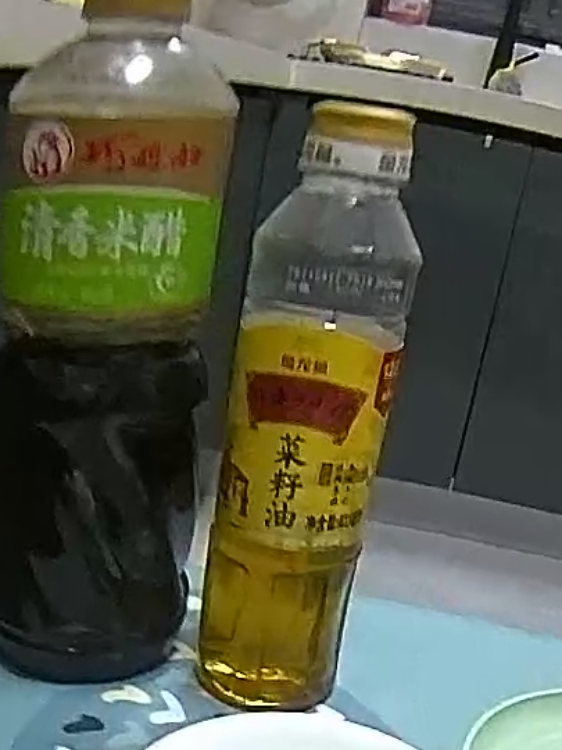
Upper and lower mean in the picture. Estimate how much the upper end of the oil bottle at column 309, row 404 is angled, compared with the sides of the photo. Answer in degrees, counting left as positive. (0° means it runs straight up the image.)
-11
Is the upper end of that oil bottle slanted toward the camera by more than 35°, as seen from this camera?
no
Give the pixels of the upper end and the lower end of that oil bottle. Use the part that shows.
column 373, row 106 and column 254, row 710
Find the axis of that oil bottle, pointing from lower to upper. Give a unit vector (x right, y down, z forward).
(0.16, -0.96, -0.21)
